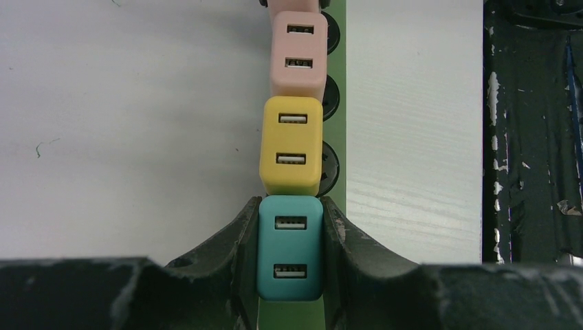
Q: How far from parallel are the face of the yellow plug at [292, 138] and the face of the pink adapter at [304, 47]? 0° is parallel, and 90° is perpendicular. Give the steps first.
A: Normal (right, down, forward): (-0.03, -0.26, -0.96)
Other normal: (0.01, -0.25, -0.97)
Result: 2 deg.
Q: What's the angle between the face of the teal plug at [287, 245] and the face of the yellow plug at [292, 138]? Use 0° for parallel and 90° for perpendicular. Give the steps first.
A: Normal (right, down, forward): (0.02, -0.29, -0.96)
Other normal: (-0.03, -0.26, -0.96)
Result: 3 deg.
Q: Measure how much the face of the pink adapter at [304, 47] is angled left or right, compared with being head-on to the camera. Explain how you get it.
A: Normal (right, down, forward): (0.01, -0.25, -0.97)
Result: 3 deg right.
